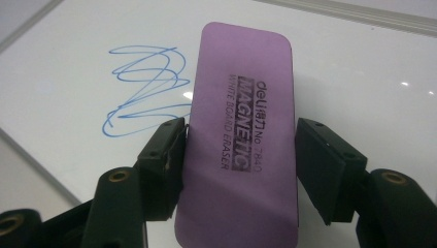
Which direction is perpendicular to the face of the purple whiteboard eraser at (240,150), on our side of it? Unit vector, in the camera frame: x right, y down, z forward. x=0.01, y=-0.31, z=-0.95
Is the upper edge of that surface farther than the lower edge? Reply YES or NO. YES
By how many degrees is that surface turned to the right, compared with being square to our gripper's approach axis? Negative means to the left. 0
